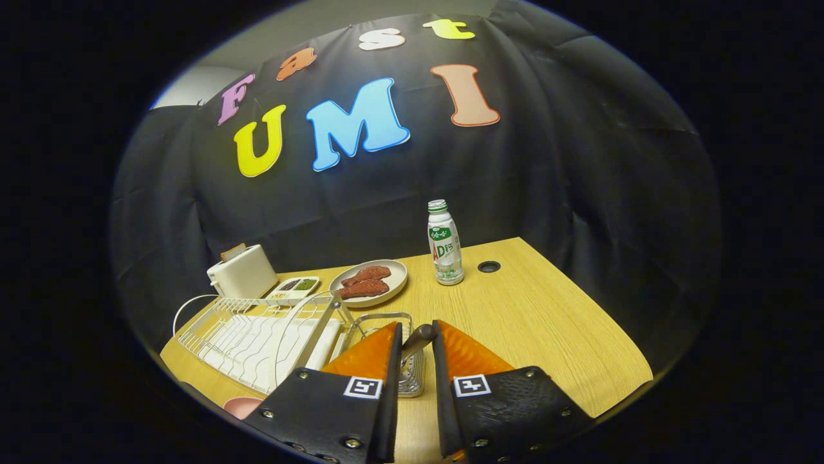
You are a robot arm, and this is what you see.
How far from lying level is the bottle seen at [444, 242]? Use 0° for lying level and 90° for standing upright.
86 degrees
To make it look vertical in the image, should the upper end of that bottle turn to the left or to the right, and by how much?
Turn it 10 degrees right
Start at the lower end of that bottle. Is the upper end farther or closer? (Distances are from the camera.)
Closer
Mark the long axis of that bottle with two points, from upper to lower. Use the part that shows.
[436, 199] and [451, 284]
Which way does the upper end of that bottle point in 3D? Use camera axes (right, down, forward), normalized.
x=-0.19, y=-0.96, z=-0.19
